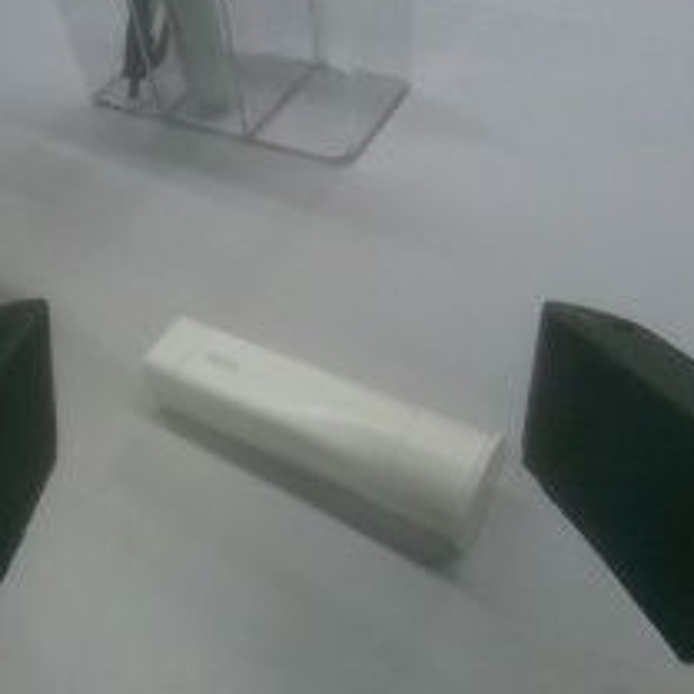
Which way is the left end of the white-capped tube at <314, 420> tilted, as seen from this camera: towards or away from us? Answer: Away
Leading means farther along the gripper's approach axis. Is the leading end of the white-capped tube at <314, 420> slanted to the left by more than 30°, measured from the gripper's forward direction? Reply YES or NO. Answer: YES
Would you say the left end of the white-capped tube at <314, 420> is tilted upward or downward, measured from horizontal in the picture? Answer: Up
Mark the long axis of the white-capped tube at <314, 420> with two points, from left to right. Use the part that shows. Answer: <151, 348> and <490, 499>
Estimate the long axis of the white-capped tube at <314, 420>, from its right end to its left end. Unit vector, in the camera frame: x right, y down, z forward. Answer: (-0.87, -0.33, 0.38)
